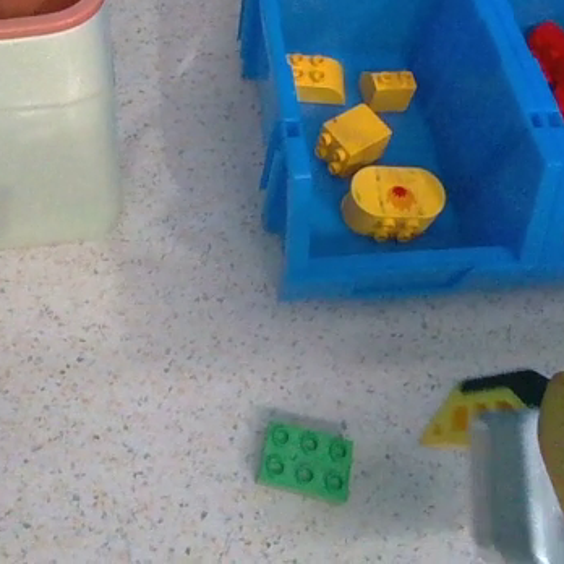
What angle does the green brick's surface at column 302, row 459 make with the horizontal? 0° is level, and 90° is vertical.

1 degree

